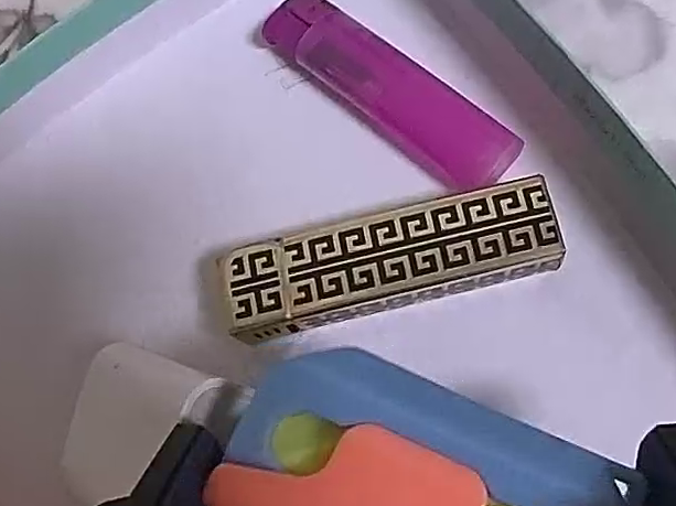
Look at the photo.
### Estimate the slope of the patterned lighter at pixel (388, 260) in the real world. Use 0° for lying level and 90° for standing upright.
0°

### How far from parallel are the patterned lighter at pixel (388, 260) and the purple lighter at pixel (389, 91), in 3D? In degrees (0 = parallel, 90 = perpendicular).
57°

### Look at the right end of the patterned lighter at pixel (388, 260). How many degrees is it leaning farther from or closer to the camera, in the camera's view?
Closer to the camera by 2°

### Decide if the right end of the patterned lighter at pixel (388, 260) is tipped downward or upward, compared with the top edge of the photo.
Upward

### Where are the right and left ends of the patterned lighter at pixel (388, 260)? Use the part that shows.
(558, 214) and (218, 307)

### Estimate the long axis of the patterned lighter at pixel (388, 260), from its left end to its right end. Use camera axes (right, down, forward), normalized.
(0.96, -0.27, -0.10)

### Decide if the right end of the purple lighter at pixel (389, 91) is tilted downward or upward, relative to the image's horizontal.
Downward

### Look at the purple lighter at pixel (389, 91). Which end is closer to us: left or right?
The right end

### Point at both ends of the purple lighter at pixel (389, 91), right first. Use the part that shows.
(502, 179) and (274, 6)

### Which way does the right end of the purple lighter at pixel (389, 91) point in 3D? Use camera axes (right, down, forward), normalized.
(0.71, 0.63, -0.30)

